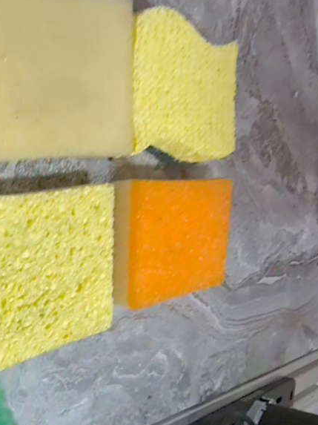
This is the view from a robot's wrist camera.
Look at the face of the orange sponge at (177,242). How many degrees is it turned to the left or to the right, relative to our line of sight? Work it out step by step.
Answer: Normal (right, down, forward): (0.84, 0.02, -0.54)
Result: 60 degrees right.
